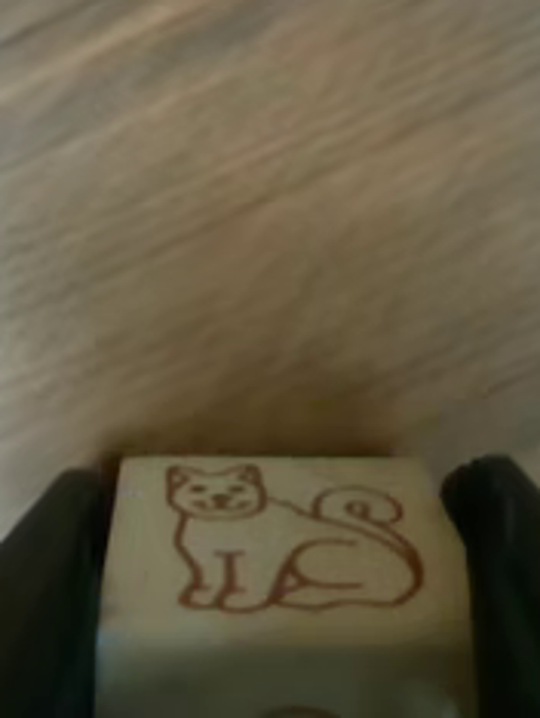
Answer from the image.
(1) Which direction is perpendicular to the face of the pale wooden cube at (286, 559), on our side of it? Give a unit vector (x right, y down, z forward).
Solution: (0.04, -0.91, -0.40)
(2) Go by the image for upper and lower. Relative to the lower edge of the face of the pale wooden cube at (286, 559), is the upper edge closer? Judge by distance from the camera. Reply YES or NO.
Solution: NO
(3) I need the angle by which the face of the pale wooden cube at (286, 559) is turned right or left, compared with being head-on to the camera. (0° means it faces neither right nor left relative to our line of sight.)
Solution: 4 degrees right.
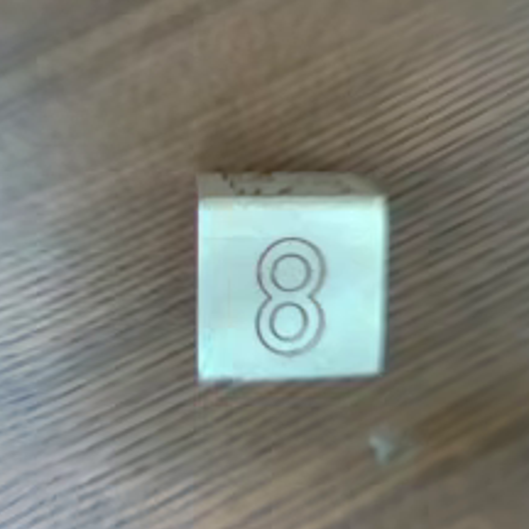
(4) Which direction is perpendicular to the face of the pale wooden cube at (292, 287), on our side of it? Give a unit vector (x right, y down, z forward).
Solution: (0.07, 0.27, -0.96)
